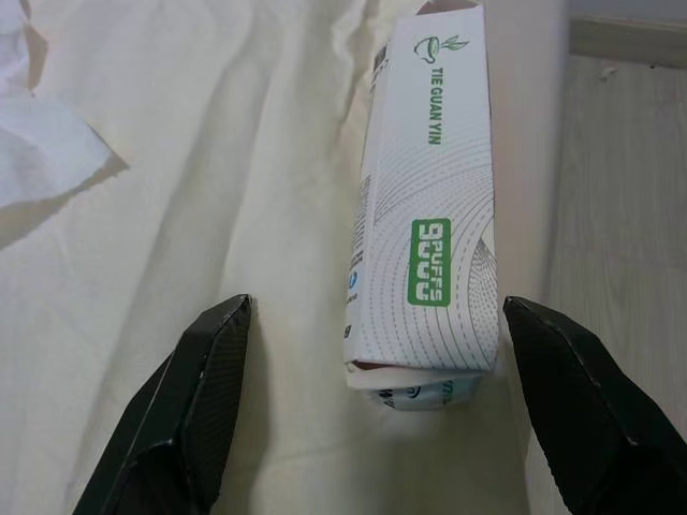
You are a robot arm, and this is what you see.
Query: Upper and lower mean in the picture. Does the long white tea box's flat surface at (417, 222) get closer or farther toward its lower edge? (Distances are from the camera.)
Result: closer
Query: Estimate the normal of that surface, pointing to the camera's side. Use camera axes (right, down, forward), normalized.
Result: [-0.17, -0.53, -0.83]
